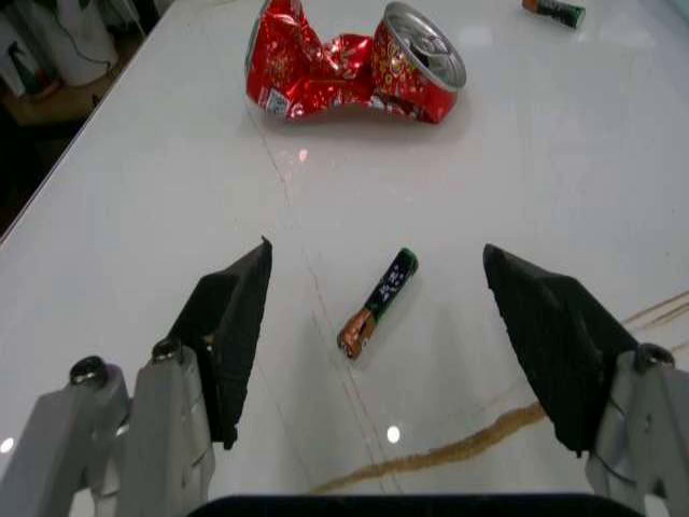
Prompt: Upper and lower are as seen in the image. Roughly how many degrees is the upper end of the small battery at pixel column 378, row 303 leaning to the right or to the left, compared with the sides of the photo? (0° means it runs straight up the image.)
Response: 35° right

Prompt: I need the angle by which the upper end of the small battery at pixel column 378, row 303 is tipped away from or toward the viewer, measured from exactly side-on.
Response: 24° away

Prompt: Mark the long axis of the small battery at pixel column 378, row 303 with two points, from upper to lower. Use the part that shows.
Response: column 413, row 253 and column 343, row 352

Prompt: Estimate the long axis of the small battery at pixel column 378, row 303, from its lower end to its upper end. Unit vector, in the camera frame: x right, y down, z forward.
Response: x=0.67, y=-0.63, z=0.40

